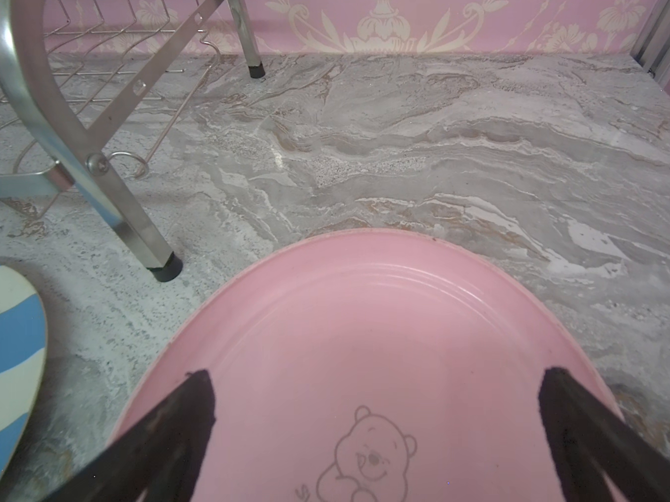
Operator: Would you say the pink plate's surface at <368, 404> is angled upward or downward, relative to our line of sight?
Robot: upward
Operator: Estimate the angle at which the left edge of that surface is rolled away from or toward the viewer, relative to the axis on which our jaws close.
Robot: away from the viewer by 1°
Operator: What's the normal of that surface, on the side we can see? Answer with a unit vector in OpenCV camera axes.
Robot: (-0.11, -0.58, -0.80)
